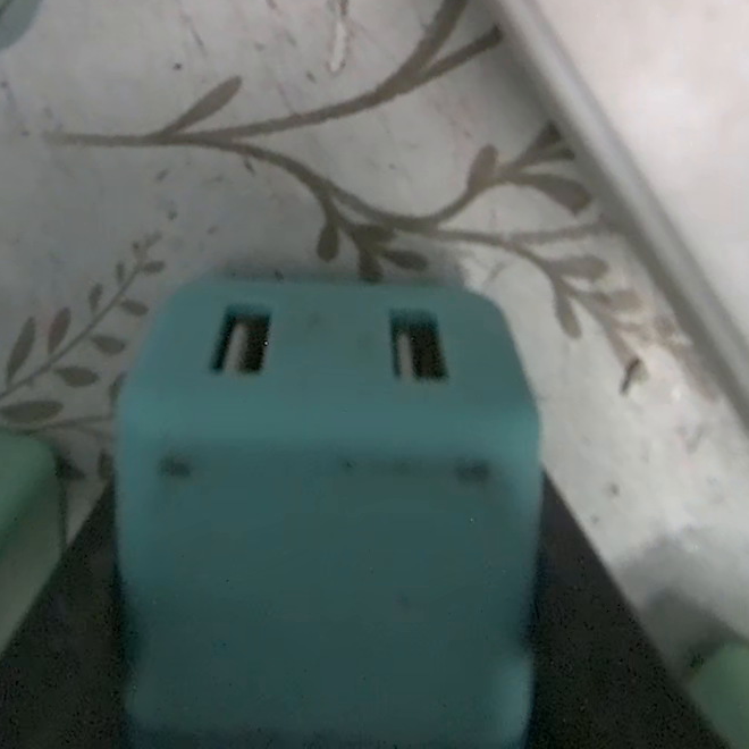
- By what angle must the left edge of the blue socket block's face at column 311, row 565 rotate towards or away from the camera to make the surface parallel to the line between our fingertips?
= Turn it 4 deg towards the camera
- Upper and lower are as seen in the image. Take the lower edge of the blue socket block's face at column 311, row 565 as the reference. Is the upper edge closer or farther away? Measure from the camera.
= Closer
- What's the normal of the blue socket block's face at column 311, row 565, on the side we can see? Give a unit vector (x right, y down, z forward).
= [0.01, 0.45, -0.89]
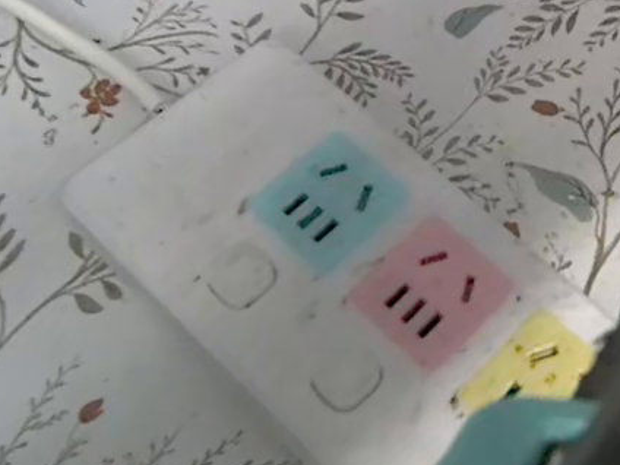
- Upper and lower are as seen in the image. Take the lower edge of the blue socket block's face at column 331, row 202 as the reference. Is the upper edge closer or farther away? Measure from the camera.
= Farther away
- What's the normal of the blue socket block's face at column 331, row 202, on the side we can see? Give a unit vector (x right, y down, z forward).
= [-0.18, -0.51, -0.84]
